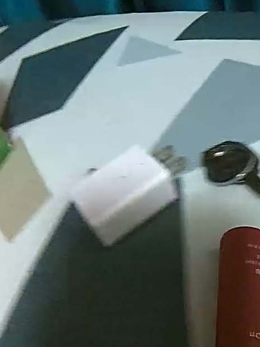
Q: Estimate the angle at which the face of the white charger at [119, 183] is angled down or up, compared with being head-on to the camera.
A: 41° up
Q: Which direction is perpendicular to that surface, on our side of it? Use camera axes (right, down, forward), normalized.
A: (-0.29, -0.65, -0.70)
